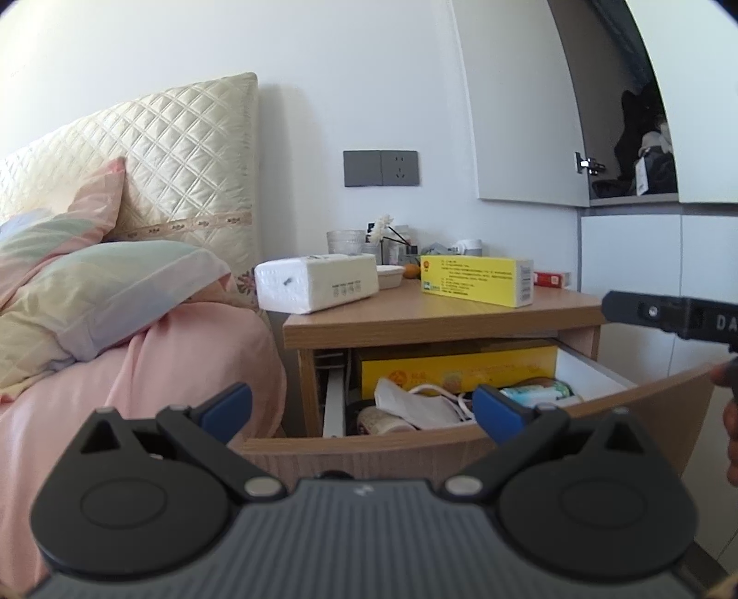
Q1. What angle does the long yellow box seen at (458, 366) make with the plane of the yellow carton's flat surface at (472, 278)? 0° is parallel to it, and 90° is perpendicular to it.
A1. 68°.

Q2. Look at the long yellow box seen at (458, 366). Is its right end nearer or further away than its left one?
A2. Further away.

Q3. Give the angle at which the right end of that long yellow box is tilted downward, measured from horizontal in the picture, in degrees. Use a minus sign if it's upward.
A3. -3

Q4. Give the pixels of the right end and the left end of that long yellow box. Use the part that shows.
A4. (557, 359) and (358, 368)

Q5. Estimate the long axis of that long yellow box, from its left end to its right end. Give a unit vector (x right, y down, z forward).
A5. [0.98, 0.02, 0.18]

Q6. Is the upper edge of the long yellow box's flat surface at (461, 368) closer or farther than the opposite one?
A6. Closer.

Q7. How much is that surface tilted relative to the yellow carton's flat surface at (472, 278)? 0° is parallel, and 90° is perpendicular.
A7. 69°.

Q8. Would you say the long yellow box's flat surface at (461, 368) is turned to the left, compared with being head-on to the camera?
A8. No.

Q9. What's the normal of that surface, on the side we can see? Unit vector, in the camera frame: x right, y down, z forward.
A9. [0.17, 0.13, -0.98]

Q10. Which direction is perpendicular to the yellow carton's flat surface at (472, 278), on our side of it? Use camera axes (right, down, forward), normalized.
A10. [-0.85, 0.12, -0.51]

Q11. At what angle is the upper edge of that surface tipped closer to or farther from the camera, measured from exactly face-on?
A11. Closer by 6°.

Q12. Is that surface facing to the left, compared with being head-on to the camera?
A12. Yes.

